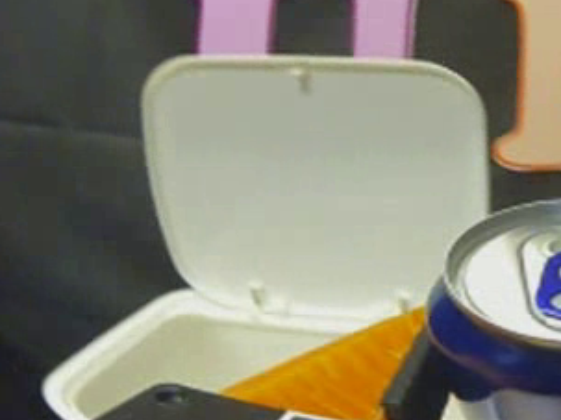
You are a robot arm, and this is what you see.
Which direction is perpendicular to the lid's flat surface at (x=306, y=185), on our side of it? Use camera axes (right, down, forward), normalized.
[-0.32, 0.44, -0.84]
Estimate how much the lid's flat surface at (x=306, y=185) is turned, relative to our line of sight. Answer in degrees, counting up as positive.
-24
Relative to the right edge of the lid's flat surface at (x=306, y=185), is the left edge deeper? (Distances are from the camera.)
Yes
